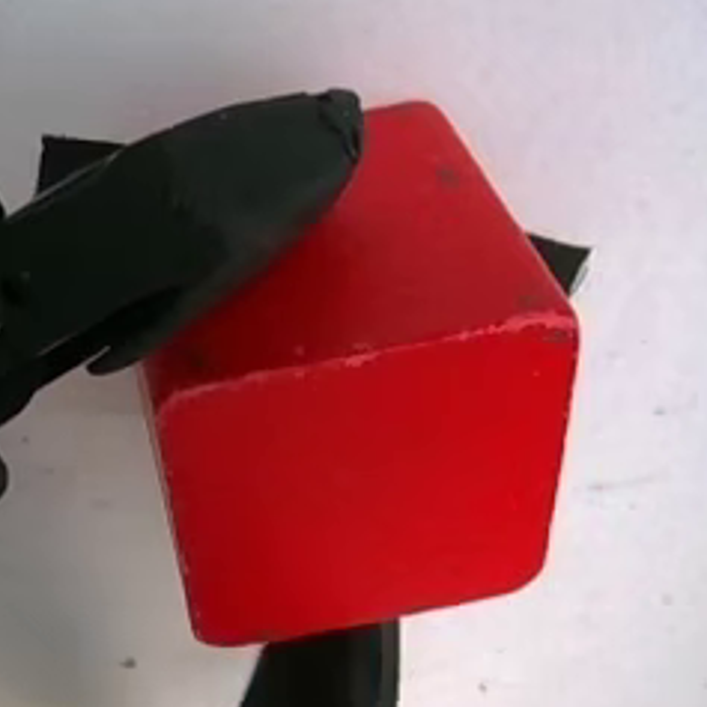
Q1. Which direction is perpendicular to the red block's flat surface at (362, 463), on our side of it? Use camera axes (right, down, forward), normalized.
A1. x=0.28, y=0.54, z=-0.79

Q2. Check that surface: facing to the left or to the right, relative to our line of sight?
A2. right

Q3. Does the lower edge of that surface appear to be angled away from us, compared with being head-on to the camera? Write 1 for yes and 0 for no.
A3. 1

